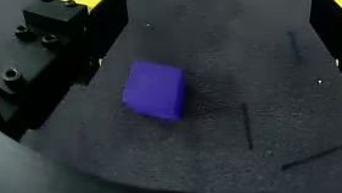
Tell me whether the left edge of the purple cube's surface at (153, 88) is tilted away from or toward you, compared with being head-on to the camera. Away from me.
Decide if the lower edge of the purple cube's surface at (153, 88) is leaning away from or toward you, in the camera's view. Toward me.
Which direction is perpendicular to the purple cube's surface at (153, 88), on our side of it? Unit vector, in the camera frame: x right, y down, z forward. x=-0.12, y=-0.24, z=-0.96
